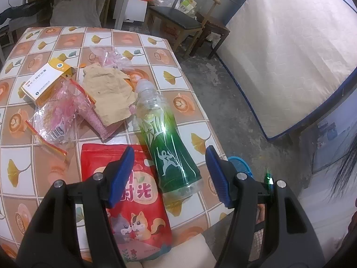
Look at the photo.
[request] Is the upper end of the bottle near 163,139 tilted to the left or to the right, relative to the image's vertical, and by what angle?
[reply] to the left by 21°
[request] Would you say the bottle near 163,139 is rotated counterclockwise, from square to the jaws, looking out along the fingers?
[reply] yes
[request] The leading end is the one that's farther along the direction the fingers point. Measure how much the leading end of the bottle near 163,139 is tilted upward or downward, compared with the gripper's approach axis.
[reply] upward by 45°
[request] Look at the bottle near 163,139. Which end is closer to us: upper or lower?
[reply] the lower end
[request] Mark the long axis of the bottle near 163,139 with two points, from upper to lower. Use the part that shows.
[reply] 141,79 and 187,197
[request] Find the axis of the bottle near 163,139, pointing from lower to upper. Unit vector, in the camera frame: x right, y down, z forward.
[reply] [-0.38, -0.87, 0.31]
